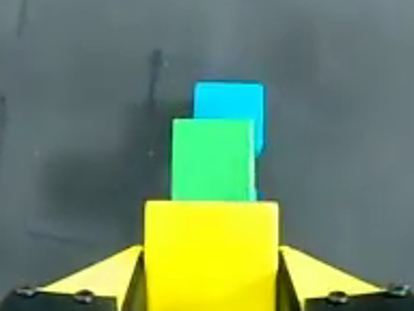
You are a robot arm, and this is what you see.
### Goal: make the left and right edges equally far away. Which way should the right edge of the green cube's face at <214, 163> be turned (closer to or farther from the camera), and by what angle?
turn it 2° farther from the camera

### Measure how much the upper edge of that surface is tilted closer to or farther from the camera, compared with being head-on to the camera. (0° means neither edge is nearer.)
7° farther

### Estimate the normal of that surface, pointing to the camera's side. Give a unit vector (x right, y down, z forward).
(-0.06, -0.14, -0.99)

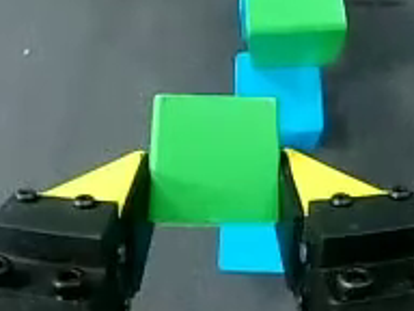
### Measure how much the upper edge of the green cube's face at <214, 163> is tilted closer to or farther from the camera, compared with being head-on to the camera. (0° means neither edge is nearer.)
8° farther

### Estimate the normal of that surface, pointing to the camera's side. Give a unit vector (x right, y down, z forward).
(-0.02, -0.15, -0.99)

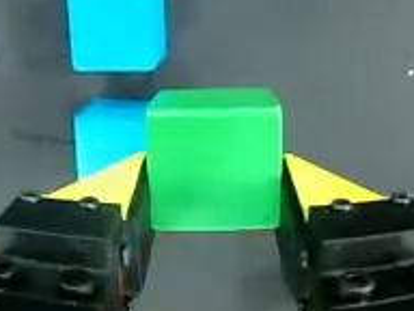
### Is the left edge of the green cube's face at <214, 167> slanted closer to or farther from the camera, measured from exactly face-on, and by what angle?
0°

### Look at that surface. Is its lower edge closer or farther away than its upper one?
farther away

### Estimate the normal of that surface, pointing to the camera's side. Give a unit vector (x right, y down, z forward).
(-0.01, 0.33, -0.94)

